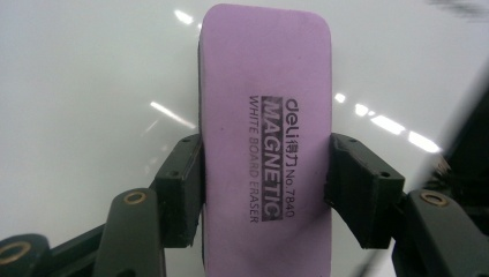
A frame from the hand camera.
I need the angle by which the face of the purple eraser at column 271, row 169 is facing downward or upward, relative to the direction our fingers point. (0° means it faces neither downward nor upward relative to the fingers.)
14° up.
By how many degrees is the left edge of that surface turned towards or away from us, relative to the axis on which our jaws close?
8° towards.
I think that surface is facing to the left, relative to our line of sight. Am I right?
No.
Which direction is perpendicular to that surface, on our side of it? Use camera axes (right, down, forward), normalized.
[0.14, 0.06, -0.99]
